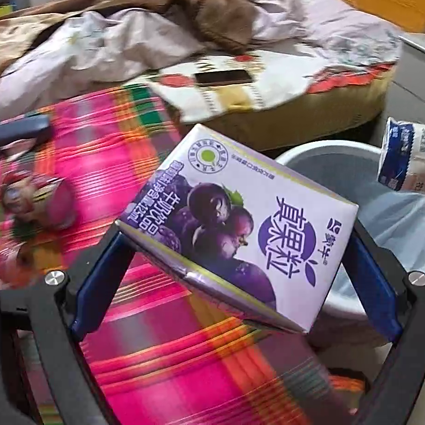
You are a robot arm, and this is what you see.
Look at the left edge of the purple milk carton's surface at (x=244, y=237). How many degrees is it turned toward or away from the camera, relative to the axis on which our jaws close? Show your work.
Normal (right, down, forward): x=0.04, y=-0.36, z=-0.93
Line between the fingertips: x=1.00, y=0.01, z=-0.06
Result: toward by 5 degrees
